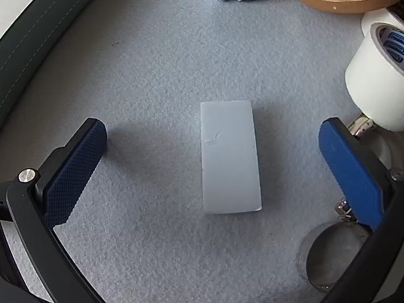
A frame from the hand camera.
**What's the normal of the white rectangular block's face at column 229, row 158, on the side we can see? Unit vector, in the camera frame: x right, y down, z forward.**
[-0.05, -0.20, -0.98]

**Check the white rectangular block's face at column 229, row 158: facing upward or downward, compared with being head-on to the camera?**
Upward.

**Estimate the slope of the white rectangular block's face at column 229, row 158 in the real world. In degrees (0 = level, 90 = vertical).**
2°.

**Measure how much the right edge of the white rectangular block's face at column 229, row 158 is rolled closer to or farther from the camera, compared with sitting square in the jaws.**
2° closer to the camera.

